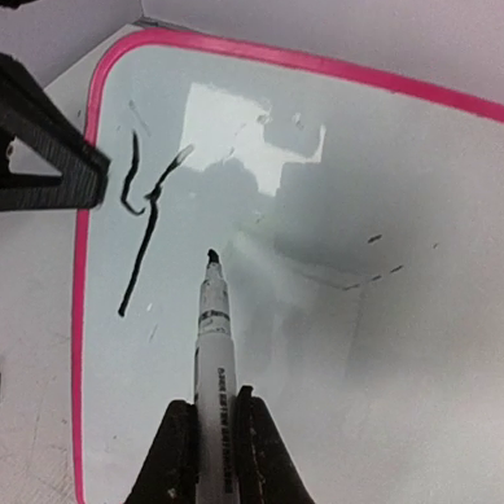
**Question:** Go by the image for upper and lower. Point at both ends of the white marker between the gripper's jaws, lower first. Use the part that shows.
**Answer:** column 216, row 503 and column 213, row 250

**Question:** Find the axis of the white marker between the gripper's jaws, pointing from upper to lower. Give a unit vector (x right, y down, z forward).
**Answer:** [0.08, 0.60, -0.79]

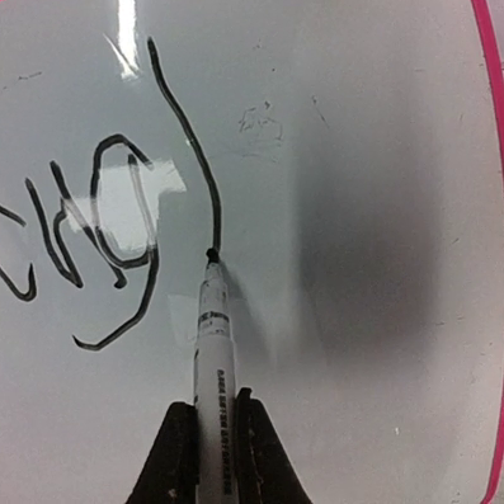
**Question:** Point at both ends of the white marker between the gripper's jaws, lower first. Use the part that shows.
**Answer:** column 214, row 503 and column 214, row 250

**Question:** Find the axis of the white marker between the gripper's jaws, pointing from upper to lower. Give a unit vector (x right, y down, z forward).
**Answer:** [0.08, 0.49, -0.87]

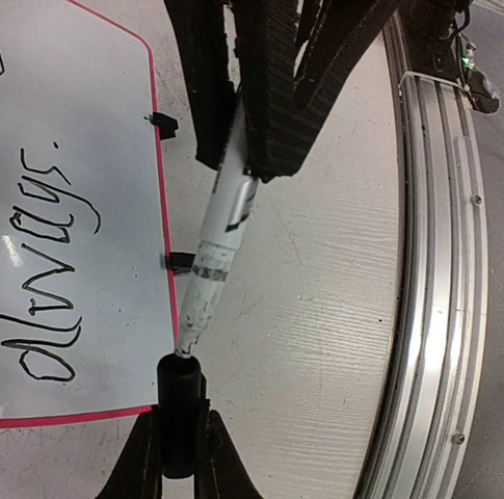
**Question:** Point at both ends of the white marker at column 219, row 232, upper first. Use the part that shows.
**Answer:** column 250, row 106 and column 185, row 358

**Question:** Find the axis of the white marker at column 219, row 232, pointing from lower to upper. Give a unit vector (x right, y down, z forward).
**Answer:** [0.26, -0.96, -0.13]

